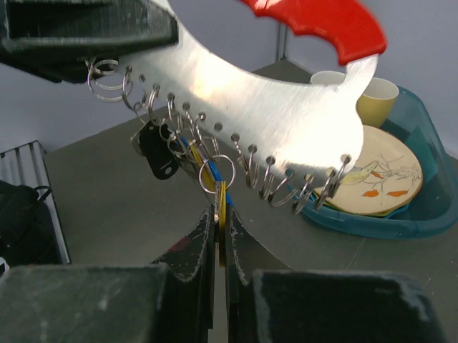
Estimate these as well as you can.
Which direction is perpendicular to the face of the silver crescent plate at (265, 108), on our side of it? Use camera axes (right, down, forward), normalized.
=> x=-0.27, y=0.12, z=-0.96
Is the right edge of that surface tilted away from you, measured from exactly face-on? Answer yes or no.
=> No
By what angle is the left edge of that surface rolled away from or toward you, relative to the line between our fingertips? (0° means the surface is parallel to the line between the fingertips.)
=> Away from me by 16°
